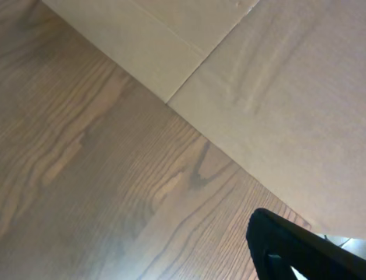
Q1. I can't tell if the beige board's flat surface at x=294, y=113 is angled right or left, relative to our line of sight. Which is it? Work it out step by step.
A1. Normal (right, down, forward): [-0.56, 0.72, -0.41]
Result: left

